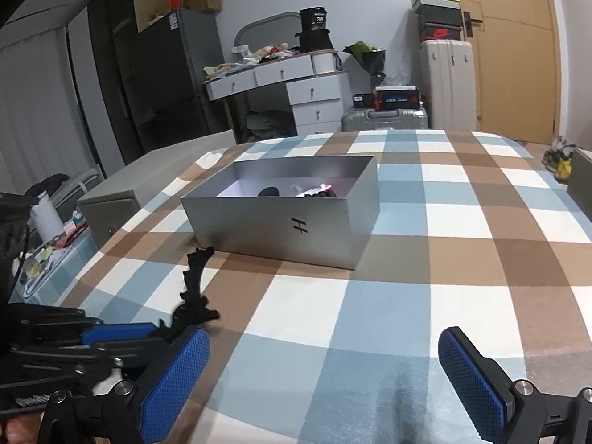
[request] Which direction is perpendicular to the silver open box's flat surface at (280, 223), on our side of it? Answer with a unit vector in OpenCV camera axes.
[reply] x=-0.43, y=0.53, z=-0.73
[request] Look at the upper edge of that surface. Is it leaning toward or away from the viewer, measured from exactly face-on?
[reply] Toward the viewer
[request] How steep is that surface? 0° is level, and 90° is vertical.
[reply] 89°
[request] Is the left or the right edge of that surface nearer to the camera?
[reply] The right edge
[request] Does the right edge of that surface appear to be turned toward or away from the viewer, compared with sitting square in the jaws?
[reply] Toward the viewer
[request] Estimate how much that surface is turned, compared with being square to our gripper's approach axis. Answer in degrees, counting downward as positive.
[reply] 25
